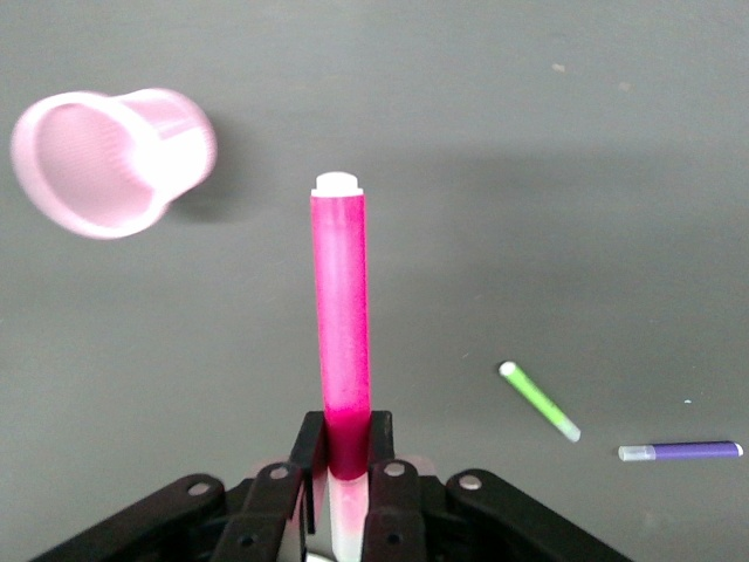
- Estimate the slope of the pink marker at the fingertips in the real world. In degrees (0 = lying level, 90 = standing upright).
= 8 degrees
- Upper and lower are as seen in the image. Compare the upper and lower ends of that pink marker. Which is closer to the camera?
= upper
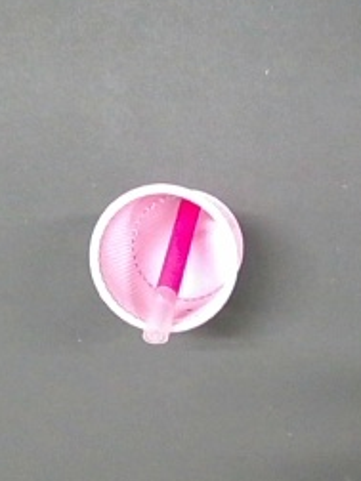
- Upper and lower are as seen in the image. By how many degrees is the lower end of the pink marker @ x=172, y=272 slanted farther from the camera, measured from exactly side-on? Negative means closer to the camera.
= -39
